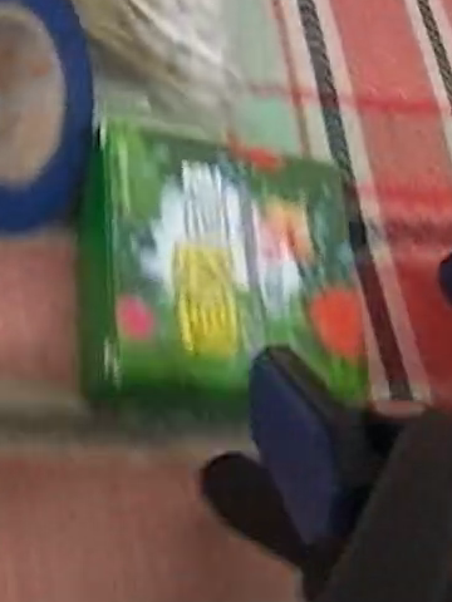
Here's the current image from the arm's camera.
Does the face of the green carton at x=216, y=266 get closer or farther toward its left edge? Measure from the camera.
closer
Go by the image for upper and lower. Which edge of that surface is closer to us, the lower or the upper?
lower
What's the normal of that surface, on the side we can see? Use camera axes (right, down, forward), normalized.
[0.46, -0.39, -0.80]
